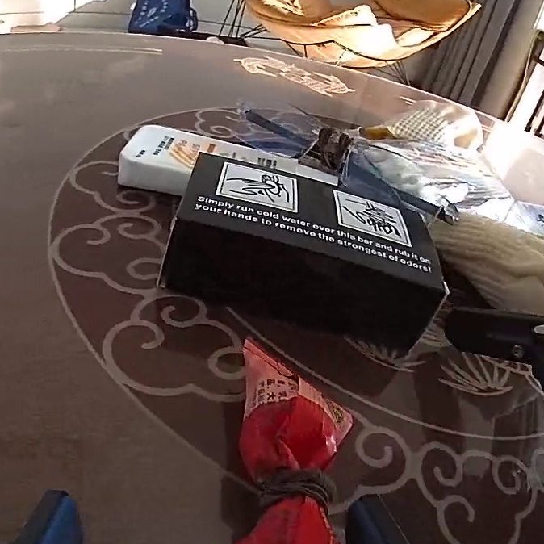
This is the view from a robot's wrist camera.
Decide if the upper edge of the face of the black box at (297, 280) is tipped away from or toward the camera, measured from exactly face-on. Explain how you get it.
Normal (right, down, forward): x=-0.04, y=0.58, z=-0.81
Result: Toward
